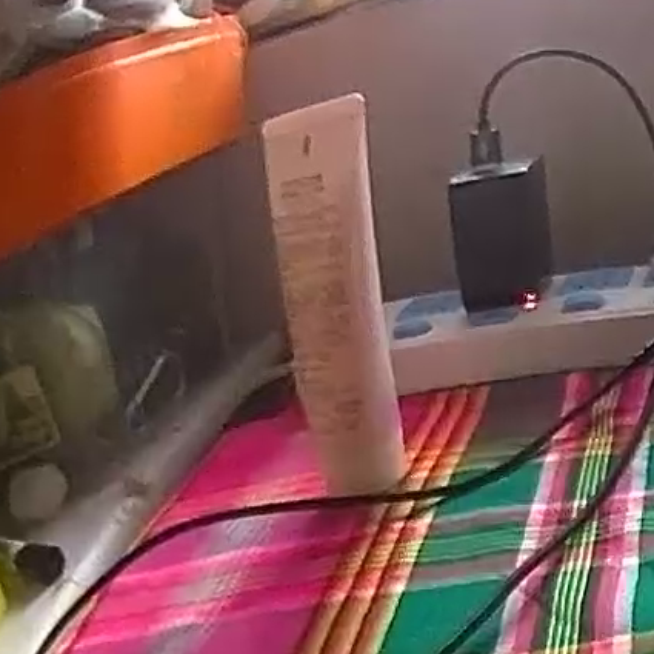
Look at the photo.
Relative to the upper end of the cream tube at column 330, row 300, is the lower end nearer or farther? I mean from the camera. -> farther
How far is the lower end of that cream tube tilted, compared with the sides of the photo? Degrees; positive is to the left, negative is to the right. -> -8
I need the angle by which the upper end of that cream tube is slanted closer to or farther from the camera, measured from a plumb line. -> farther from the camera by 5°
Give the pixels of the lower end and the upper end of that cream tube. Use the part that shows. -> column 368, row 496 and column 311, row 104
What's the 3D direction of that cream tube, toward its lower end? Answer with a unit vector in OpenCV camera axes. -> x=0.23, y=0.96, z=0.18
